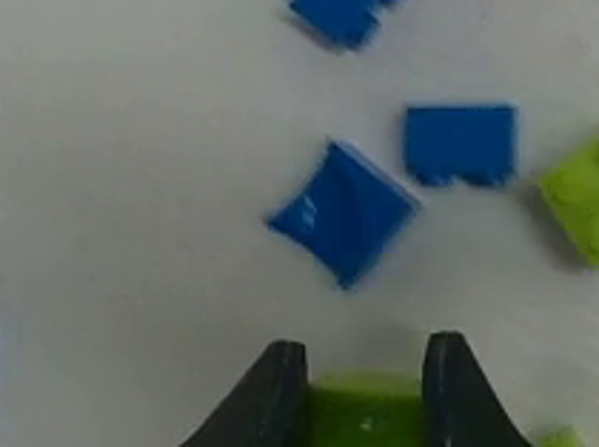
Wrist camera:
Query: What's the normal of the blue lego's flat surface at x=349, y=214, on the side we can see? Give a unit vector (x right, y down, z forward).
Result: [-0.41, -0.04, -0.91]
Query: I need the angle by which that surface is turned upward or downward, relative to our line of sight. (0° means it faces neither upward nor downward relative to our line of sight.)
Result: 3 degrees up
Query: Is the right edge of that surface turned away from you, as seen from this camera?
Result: Nope
